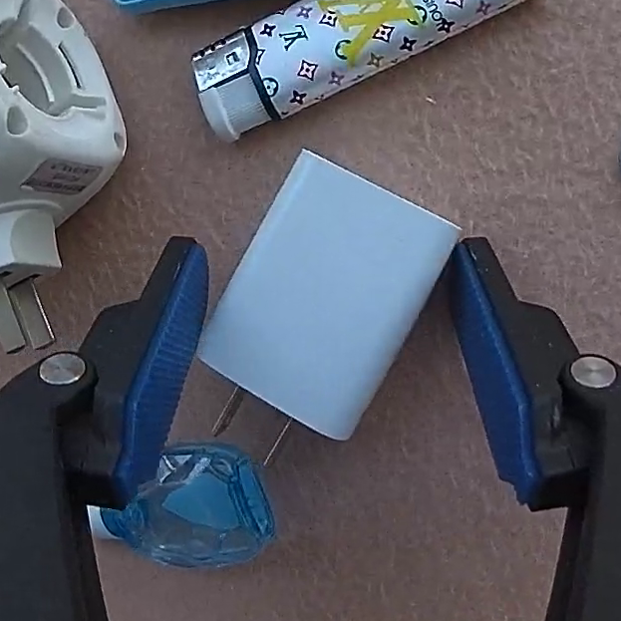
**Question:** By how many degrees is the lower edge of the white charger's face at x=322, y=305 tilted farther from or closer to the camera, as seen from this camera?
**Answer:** 2° farther

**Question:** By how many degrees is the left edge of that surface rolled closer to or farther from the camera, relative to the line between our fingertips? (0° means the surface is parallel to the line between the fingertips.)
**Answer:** 9° farther

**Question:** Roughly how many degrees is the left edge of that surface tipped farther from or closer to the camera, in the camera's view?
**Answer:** 9° farther

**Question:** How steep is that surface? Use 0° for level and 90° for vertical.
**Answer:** 5°

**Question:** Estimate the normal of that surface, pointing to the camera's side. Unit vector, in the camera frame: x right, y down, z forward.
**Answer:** (-0.17, 0.03, -0.98)

